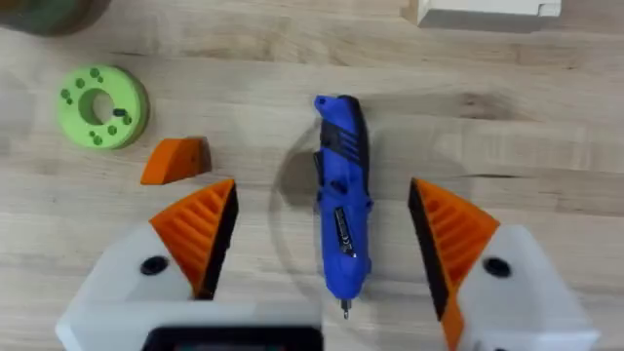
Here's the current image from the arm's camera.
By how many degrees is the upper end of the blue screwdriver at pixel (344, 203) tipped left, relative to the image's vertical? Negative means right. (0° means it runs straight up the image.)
2

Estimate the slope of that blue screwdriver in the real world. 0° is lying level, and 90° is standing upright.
4 degrees

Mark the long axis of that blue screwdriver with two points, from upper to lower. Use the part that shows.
(341, 94) and (347, 318)

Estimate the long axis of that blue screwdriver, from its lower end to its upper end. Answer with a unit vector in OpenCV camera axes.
(-0.03, -1.00, -0.04)

